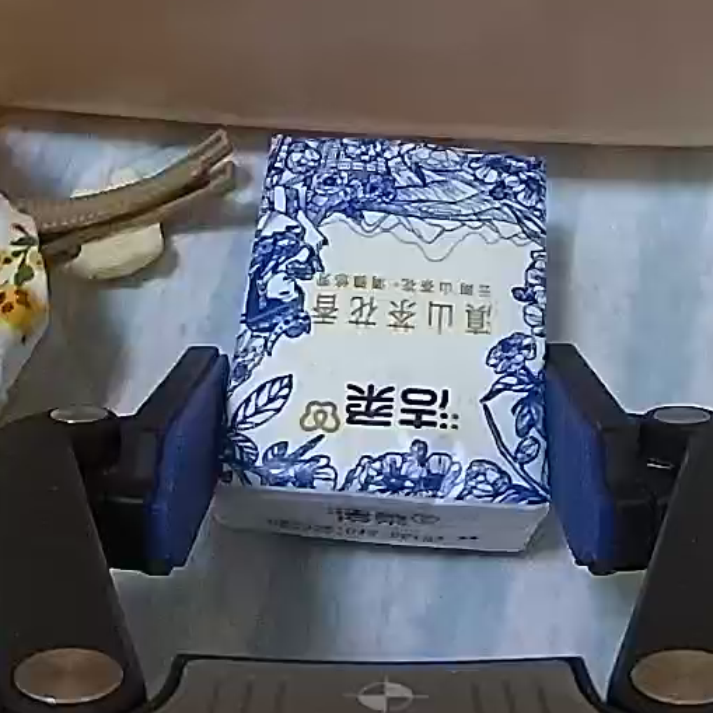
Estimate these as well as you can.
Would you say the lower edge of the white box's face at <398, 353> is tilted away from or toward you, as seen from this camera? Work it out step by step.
Normal (right, down, forward): [-0.02, -0.45, -0.89]
Result: Toward
